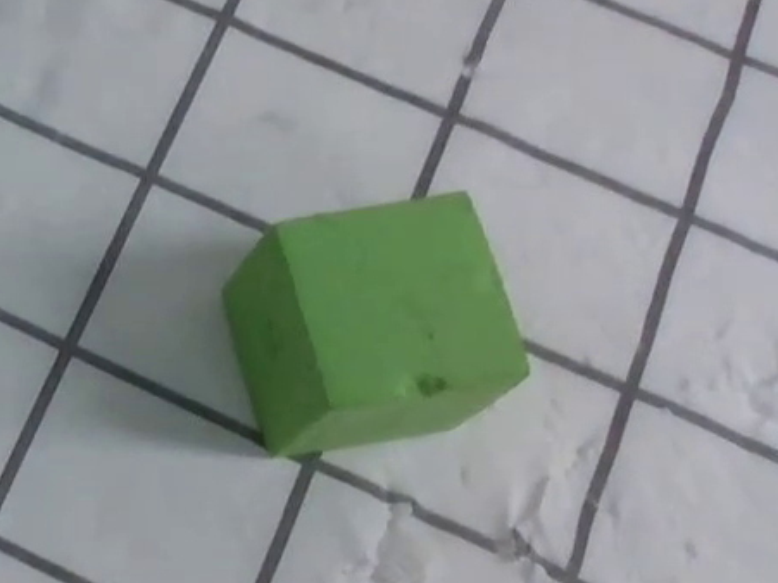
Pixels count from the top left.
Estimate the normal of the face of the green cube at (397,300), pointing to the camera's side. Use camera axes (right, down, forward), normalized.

(0.32, -0.34, -0.88)

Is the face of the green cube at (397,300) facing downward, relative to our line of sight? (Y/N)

N

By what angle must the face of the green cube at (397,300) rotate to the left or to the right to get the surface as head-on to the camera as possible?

turn it left by 20 deg

